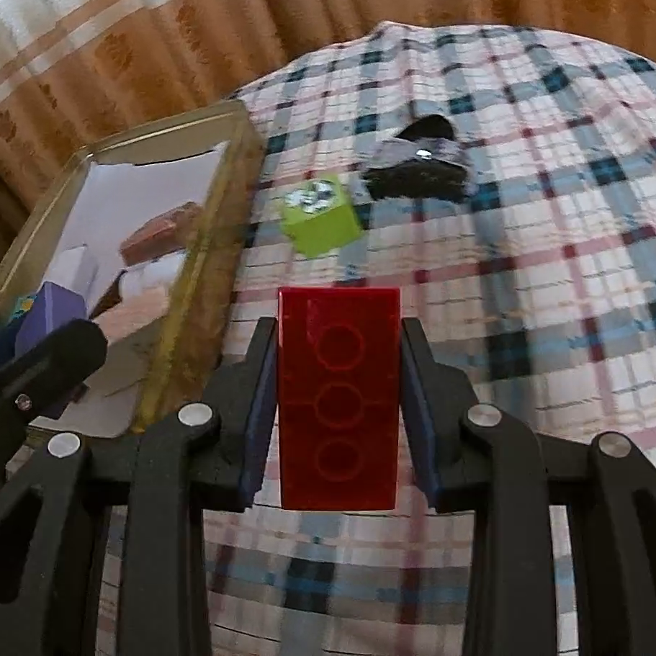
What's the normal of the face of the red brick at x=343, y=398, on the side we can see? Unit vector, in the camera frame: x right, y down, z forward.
x=-0.04, y=0.05, z=-1.00
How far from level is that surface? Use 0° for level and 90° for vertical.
40°
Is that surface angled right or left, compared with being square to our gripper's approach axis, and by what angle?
left by 2°
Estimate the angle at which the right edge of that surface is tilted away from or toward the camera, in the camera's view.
0°
